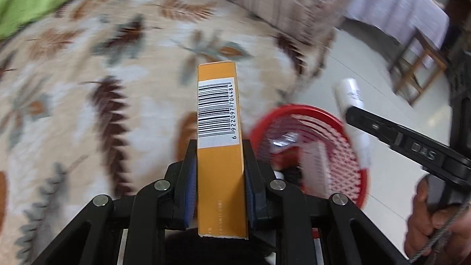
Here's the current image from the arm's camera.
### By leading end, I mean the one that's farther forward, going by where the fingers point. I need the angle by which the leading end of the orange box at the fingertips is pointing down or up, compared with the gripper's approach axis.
49° up

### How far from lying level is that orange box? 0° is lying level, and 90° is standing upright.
15°

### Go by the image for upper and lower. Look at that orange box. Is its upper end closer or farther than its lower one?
Farther

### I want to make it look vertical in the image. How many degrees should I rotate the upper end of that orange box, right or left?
Turn it 2° right

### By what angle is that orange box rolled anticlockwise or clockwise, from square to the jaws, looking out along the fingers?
3° anticlockwise

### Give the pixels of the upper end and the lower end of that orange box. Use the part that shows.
column 215, row 61 and column 223, row 239

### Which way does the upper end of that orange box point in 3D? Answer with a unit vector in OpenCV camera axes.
[-0.07, -0.97, 0.25]

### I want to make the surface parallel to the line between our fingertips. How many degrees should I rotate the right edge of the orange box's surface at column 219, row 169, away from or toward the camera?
Turn it 6° away from the camera

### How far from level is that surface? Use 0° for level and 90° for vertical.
21°

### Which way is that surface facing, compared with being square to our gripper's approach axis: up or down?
Up

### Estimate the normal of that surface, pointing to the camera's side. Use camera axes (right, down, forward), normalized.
[-0.01, -0.23, -0.97]

